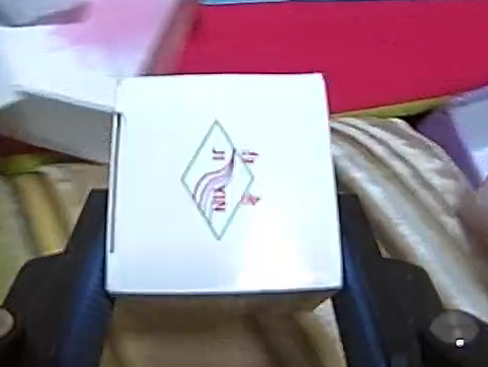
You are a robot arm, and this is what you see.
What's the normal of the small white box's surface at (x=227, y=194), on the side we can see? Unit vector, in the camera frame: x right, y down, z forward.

x=0.04, y=-0.31, z=-0.95

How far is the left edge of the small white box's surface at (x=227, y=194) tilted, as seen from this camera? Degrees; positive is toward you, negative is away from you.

1

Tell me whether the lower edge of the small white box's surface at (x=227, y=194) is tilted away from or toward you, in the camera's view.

Toward.

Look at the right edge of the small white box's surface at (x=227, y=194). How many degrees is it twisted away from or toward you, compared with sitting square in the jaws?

0 degrees.

